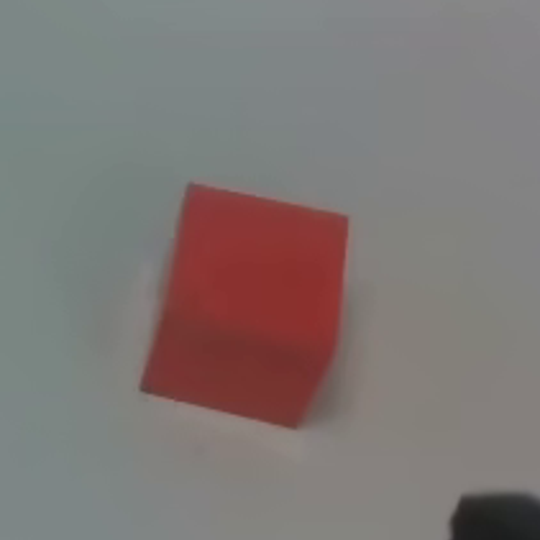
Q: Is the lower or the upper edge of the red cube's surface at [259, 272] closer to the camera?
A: The lower edge.
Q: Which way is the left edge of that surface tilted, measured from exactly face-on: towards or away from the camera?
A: Towards the camera.
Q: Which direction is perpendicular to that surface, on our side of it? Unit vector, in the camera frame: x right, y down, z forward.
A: x=0.24, y=-0.56, z=-0.79
